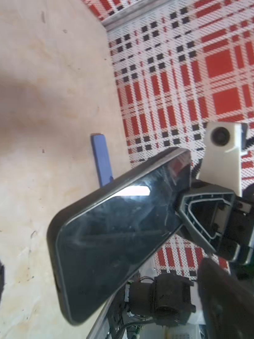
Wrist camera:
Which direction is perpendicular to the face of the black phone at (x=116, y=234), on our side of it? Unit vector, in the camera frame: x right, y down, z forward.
(0.75, 0.17, -0.64)
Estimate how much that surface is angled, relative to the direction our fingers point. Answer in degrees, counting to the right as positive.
42
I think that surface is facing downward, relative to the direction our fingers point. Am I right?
no
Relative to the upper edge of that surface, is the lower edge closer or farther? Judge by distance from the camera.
farther
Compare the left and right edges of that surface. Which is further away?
right
